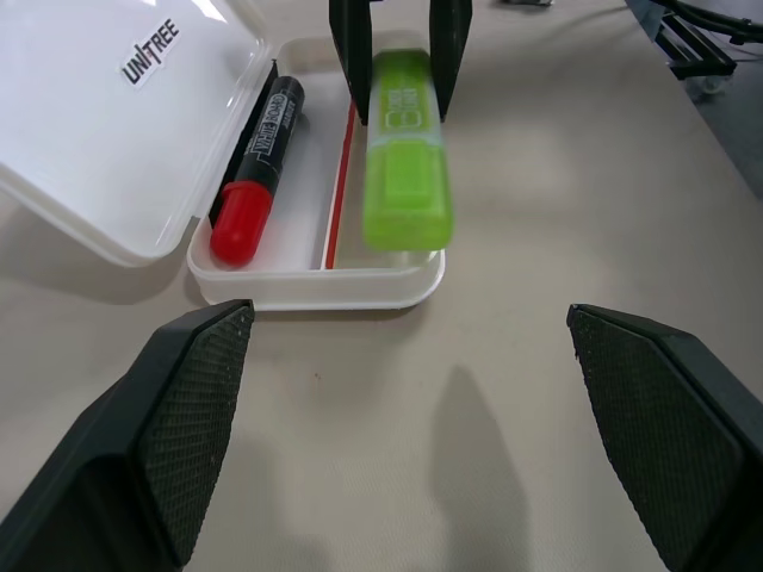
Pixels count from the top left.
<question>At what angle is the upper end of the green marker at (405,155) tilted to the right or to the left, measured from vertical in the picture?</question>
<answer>2° left</answer>
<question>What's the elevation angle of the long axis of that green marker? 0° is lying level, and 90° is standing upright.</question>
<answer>0°</answer>
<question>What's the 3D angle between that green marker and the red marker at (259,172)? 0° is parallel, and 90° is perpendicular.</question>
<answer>3°</answer>
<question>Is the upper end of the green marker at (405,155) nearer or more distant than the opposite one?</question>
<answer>more distant</answer>
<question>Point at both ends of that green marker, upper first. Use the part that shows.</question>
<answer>(402,50) and (408,250)</answer>
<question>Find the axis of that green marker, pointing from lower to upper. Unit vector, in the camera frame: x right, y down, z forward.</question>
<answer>[0.01, -0.77, 0.63]</answer>
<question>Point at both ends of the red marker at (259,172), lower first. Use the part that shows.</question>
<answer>(226,263) and (294,78)</answer>
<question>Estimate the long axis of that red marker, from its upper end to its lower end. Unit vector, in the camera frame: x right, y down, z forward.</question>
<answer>[-0.07, 0.78, -0.62]</answer>
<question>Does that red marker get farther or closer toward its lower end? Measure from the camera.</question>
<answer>closer</answer>
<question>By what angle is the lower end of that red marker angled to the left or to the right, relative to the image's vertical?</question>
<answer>20° left</answer>
